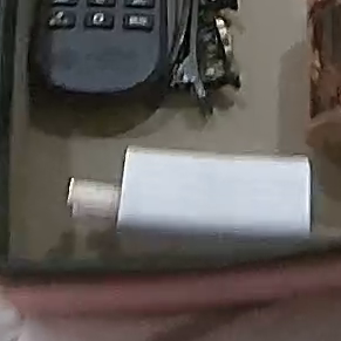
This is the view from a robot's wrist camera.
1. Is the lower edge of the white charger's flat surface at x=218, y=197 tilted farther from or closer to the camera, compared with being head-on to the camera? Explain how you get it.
Normal (right, down, forward): [0.01, -0.38, -0.93]
Result: closer
